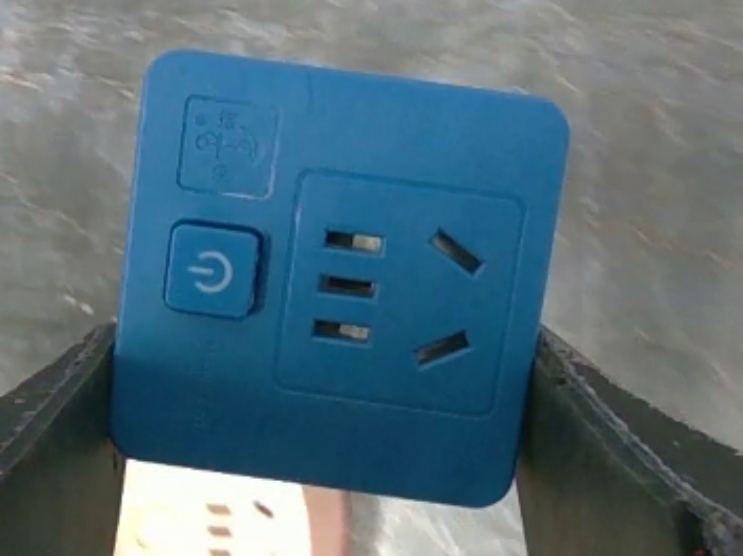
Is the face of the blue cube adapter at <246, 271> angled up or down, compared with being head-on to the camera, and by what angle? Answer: 10 degrees down.
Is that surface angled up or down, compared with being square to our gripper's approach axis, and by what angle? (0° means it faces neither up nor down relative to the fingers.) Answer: 43 degrees up.
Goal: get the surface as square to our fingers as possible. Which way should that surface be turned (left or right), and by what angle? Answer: Turn it 3 degrees right.
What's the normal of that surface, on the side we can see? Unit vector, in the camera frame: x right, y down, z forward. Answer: x=0.00, y=0.18, z=-0.98
